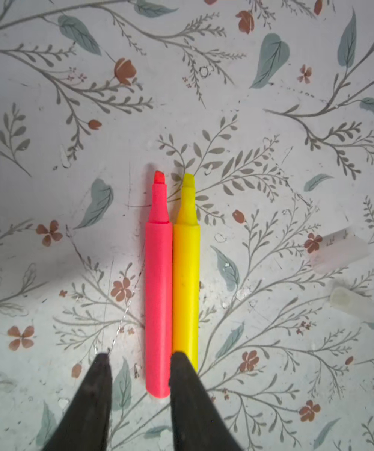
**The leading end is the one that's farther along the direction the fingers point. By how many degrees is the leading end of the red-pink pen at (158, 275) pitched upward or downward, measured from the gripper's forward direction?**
71° upward

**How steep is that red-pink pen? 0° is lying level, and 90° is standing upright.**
0°

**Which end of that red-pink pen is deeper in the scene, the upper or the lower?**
the lower end

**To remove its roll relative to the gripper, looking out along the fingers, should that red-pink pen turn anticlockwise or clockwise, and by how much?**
0°

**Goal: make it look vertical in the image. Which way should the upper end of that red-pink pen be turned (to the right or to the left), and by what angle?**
0°

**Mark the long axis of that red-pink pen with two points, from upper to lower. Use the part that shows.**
(159, 171) and (158, 397)

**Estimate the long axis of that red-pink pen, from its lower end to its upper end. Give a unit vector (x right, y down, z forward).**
[0.02, -0.99, -0.14]

